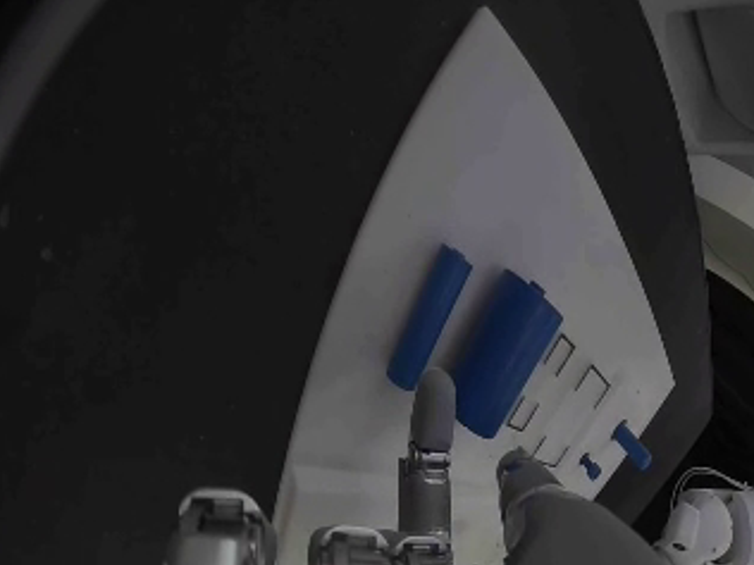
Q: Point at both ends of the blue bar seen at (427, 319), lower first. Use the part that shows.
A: (397, 385) and (460, 253)
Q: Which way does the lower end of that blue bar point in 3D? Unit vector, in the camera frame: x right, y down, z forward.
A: x=-0.44, y=0.88, z=0.17
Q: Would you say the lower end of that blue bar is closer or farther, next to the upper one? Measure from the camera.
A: Farther.
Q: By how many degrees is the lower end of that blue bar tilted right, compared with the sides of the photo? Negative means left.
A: -25
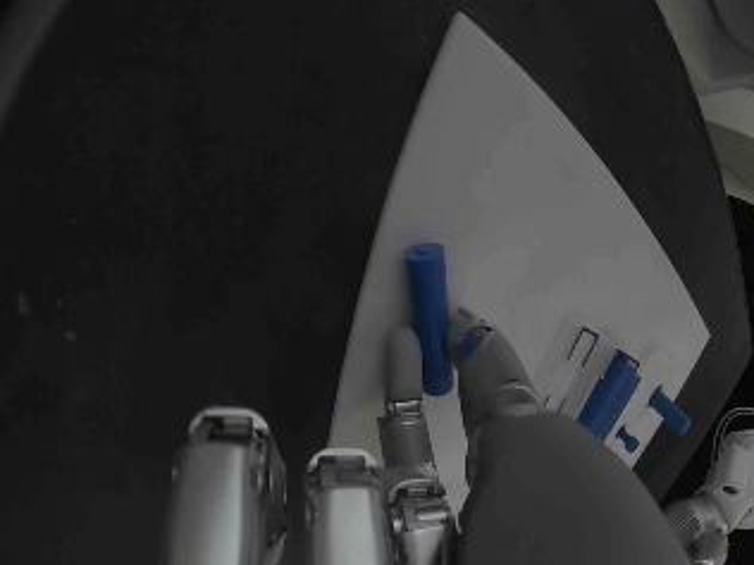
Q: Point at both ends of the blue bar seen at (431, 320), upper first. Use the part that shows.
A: (423, 243) and (440, 395)
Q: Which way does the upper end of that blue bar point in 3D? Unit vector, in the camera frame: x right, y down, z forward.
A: x=-0.21, y=-0.88, z=-0.43
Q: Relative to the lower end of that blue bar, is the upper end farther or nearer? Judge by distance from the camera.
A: Nearer.
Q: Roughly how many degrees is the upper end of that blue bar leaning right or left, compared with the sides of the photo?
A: 6 deg left.
